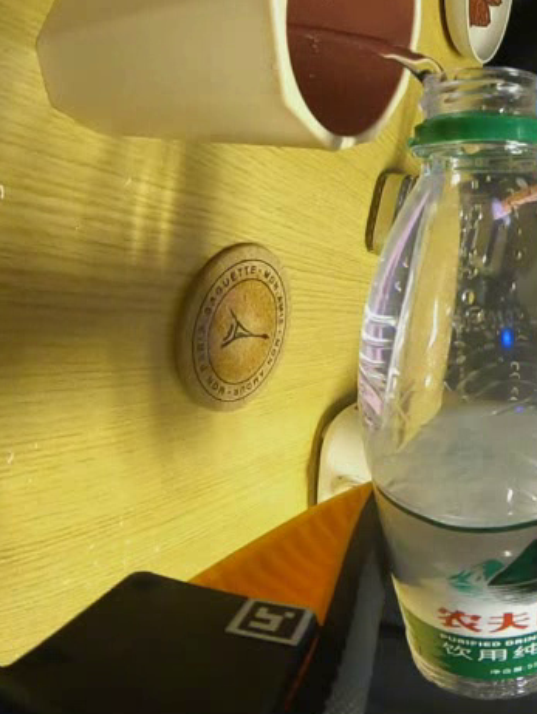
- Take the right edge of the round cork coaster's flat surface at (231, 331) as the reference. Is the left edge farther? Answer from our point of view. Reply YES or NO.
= NO
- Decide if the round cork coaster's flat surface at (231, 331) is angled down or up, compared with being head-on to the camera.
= down
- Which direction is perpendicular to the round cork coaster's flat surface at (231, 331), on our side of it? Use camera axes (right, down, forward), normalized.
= (0.81, 0.16, -0.57)
